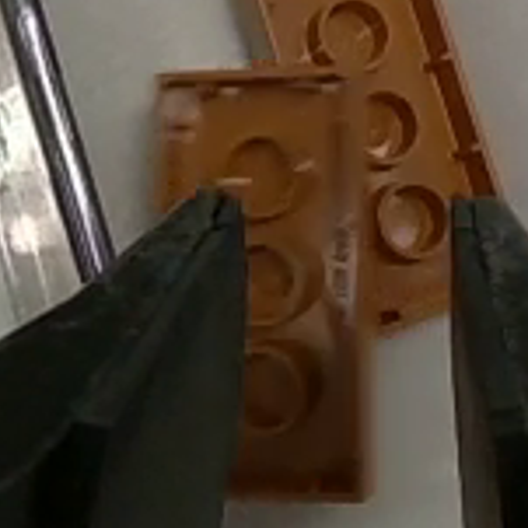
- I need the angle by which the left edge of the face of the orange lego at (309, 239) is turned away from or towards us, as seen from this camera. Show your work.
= Normal (right, down, forward): x=-0.04, y=-0.26, z=-0.97
Result: 0 degrees
